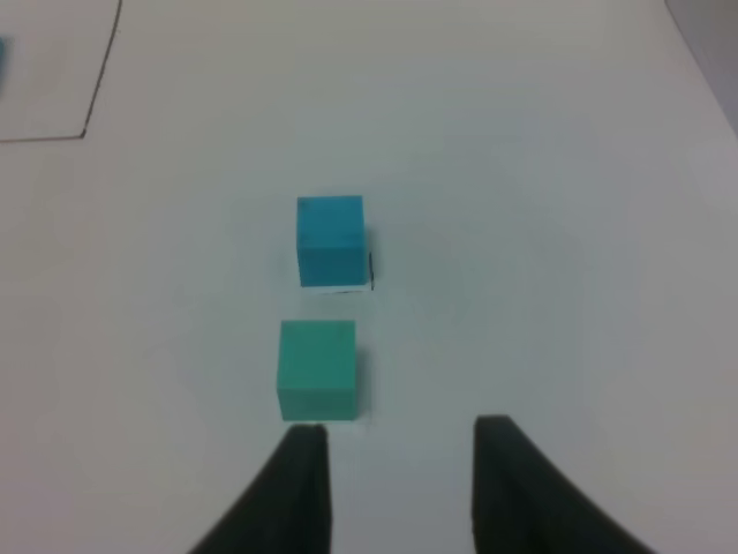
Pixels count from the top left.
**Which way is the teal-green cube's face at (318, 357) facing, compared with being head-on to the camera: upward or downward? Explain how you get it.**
Normal (right, down, forward): (0.05, -0.57, -0.82)
Result: up

